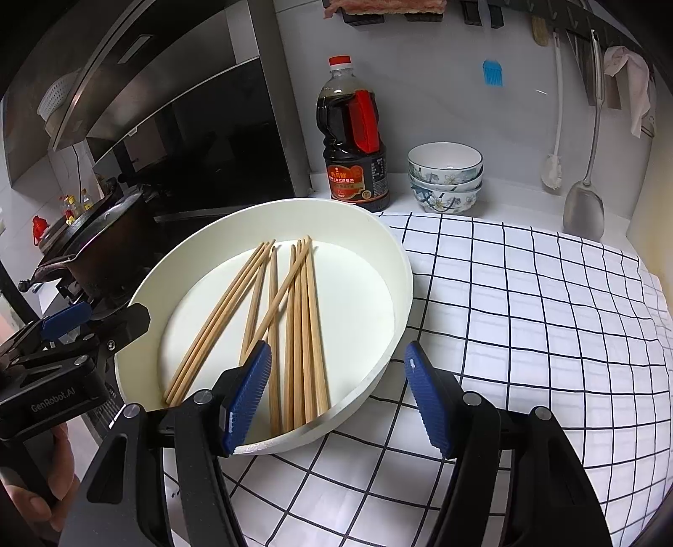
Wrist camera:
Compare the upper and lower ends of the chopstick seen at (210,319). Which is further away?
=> Upper.
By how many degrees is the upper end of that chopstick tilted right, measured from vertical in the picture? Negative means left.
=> 33
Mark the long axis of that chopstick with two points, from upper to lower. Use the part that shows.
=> (264,243) and (164,400)
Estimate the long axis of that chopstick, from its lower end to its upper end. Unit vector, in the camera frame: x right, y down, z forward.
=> [0.28, -0.67, 0.68]
